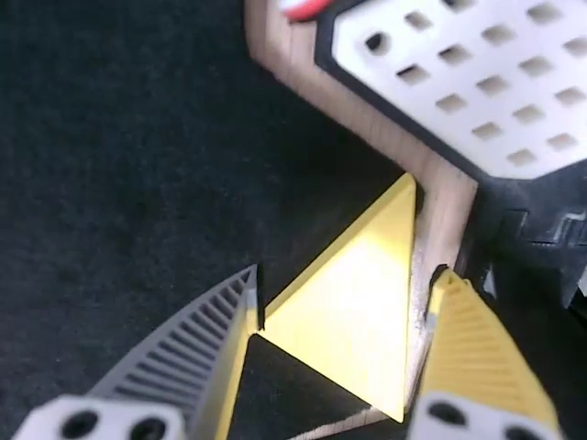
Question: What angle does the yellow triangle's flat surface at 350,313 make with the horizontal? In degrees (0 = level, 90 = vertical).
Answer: 1 degree

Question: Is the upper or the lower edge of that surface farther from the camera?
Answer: lower

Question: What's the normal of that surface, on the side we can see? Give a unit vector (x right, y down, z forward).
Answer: (0.02, 0.48, -0.88)

